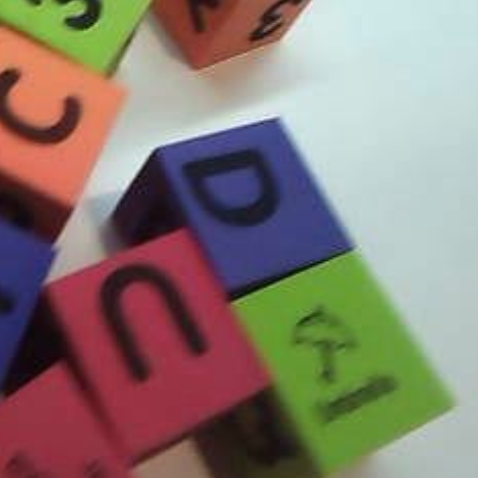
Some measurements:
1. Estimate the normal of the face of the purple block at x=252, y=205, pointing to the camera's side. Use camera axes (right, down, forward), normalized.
[0.39, -0.42, -0.82]
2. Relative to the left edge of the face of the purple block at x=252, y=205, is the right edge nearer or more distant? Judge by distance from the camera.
more distant
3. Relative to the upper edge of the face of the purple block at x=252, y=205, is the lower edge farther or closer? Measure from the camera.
closer
